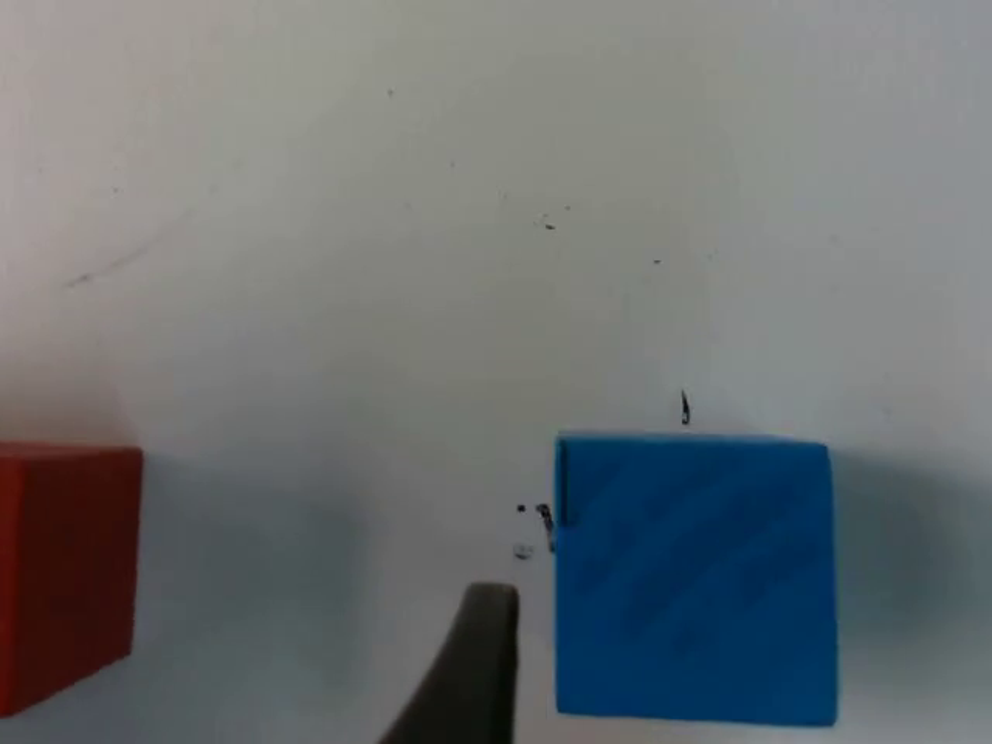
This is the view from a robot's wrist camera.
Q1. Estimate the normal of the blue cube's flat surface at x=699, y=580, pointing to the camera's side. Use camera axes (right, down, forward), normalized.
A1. (-0.09, -0.10, -0.99)

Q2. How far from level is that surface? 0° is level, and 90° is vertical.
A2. 1 deg

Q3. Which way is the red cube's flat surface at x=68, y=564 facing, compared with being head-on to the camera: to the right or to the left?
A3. Right

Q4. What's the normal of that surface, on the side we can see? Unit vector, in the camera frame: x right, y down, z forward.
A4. (1.00, 0.01, -0.10)

